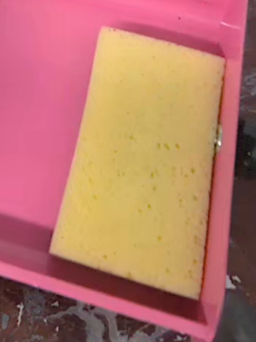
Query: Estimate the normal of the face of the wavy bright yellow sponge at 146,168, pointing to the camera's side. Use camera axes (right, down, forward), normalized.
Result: (0.15, -0.23, -0.96)
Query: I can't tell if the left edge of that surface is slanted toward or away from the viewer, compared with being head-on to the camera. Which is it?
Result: toward the viewer
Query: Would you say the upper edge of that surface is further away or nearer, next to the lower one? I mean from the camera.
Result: further away
